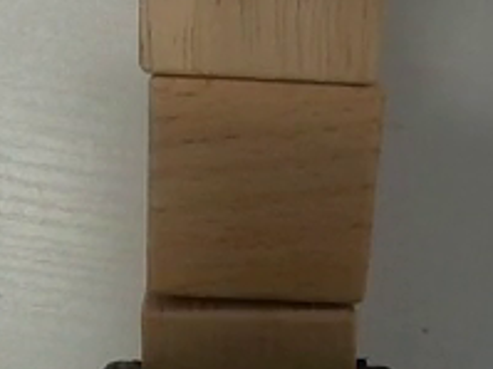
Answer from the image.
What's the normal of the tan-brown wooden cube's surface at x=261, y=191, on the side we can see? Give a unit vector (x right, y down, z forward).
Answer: x=0.01, y=0.31, z=-0.95
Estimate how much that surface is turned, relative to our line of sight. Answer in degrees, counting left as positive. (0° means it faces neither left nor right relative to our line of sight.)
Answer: -2
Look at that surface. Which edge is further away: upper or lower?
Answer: Lower.
